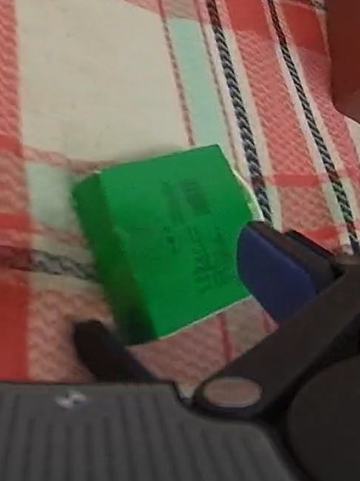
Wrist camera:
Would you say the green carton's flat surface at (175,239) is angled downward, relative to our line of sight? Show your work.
Normal (right, down, forward): x=0.52, y=-0.29, z=-0.80
Result: Nope.
